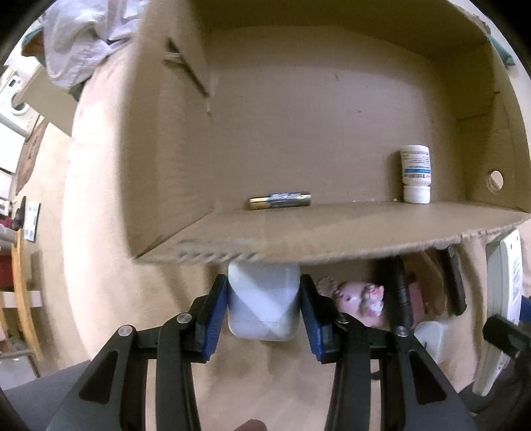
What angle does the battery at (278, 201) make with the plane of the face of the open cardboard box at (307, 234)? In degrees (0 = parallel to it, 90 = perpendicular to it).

2 degrees.

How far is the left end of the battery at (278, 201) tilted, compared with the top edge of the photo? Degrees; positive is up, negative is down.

-5

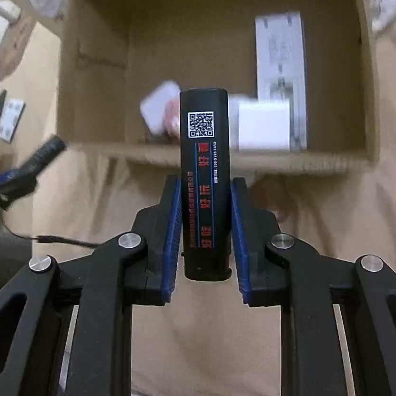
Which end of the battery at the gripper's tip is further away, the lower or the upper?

The lower end.

